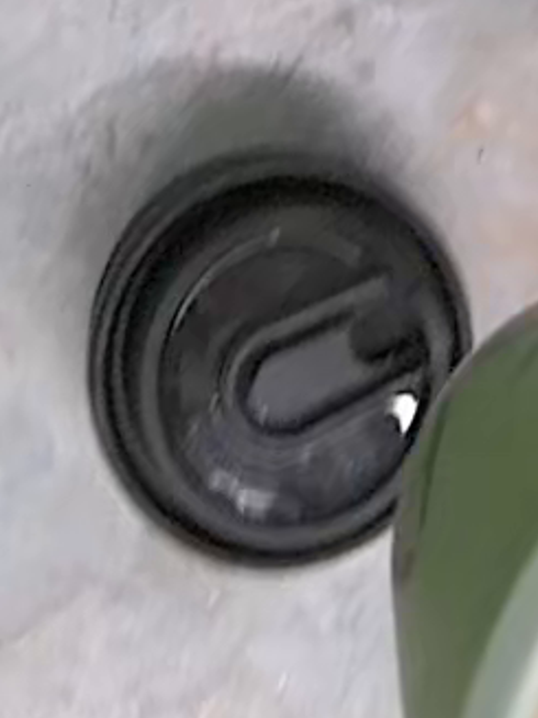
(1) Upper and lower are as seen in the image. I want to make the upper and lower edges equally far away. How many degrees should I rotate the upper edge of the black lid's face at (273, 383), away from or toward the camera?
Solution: turn it away from the camera by 14°
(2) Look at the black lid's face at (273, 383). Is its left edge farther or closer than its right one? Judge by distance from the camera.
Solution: closer
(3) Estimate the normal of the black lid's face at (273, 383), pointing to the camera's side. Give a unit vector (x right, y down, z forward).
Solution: (0.15, 0.23, -0.96)
